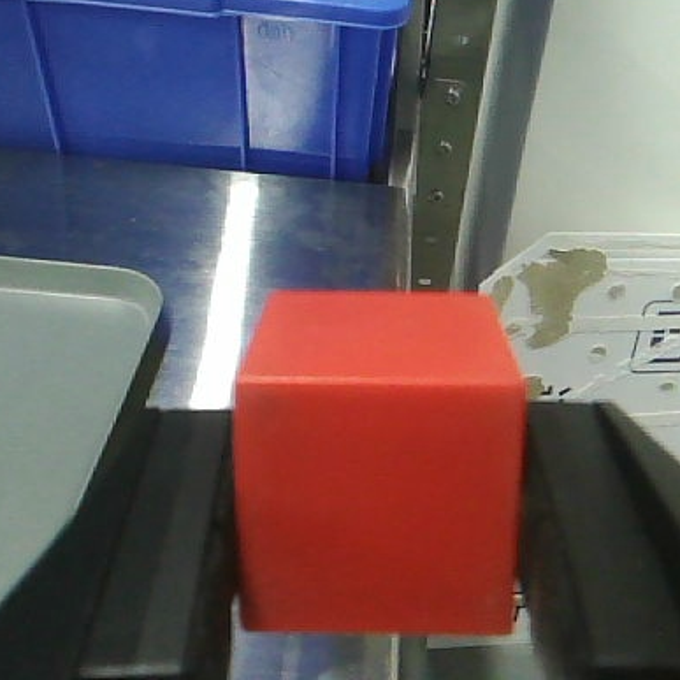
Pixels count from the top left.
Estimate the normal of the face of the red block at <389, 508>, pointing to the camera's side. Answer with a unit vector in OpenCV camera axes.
[0.01, 0.51, -0.86]
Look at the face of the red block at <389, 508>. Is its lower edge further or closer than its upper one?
Further
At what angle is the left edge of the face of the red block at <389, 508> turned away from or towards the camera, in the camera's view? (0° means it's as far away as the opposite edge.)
Towards by 4 degrees
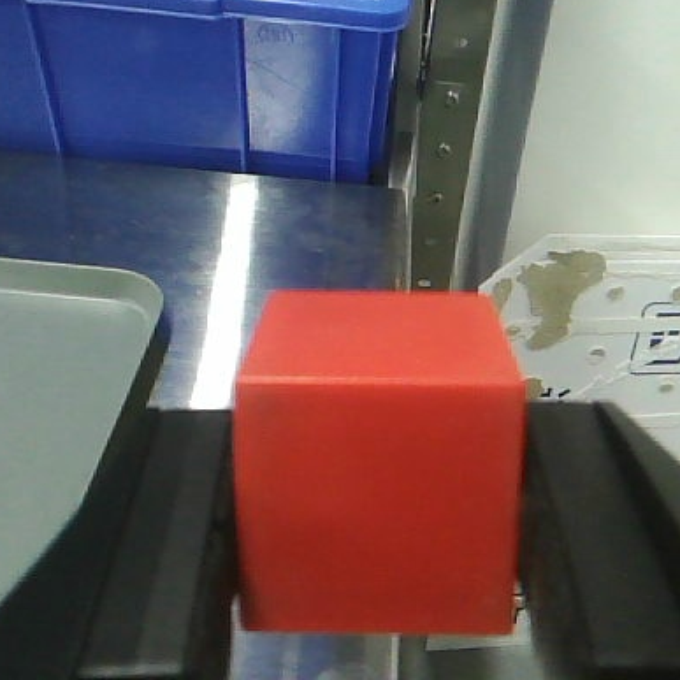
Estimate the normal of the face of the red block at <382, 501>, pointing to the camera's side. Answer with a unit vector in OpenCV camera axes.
[0.00, 0.38, -0.93]
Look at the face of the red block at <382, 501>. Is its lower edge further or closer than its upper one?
Further
